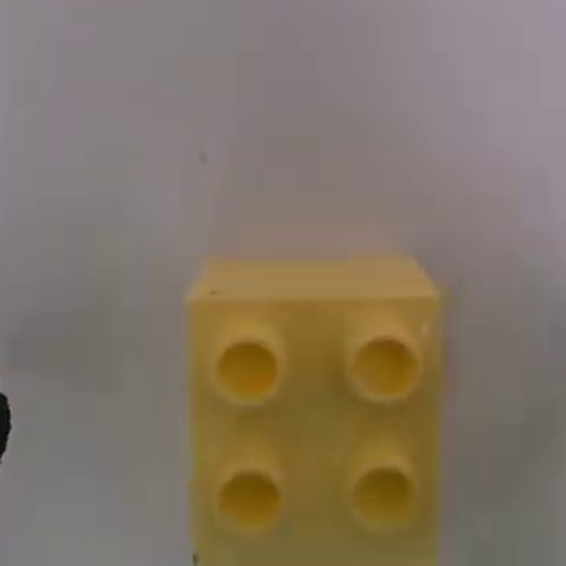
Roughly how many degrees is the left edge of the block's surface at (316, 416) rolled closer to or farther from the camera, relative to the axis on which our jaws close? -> Closer to the camera by 1°.
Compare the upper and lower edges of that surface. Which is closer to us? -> The upper edge.
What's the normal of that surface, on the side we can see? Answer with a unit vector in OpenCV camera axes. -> x=-0.02, y=0.22, z=-0.98
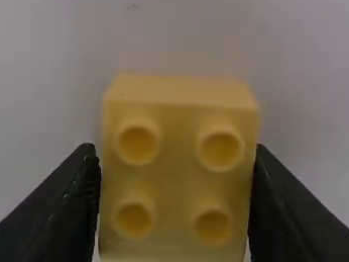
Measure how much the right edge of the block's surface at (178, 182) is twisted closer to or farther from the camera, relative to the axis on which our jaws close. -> Closer to the camera by 3°.
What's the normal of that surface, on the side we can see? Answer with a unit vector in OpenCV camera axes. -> x=-0.04, y=0.42, z=-0.91
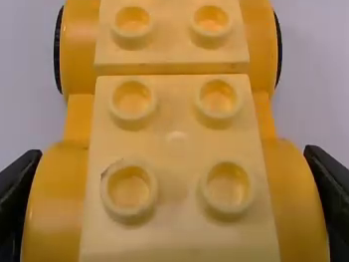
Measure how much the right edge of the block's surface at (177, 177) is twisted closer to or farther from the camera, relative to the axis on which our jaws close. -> Farther from the camera by 2°.
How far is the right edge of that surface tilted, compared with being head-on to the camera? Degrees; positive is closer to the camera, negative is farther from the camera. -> -2
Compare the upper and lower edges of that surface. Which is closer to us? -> The lower edge.
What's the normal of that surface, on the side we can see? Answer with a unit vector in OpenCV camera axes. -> x=0.02, y=-0.39, z=-0.92
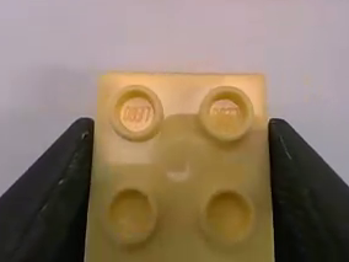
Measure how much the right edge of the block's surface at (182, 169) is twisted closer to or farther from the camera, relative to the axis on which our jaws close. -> Closer to the camera by 2°.
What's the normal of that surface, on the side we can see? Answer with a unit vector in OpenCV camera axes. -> x=-0.04, y=-0.05, z=-1.00
